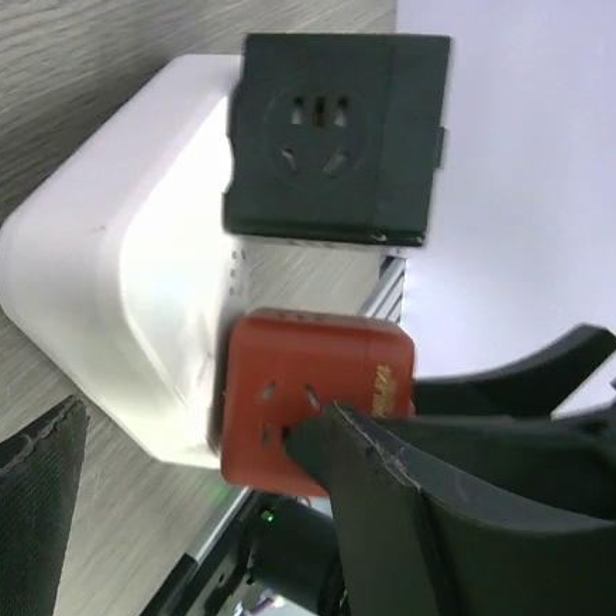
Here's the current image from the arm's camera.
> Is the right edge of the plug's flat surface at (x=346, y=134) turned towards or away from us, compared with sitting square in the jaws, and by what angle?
14° towards
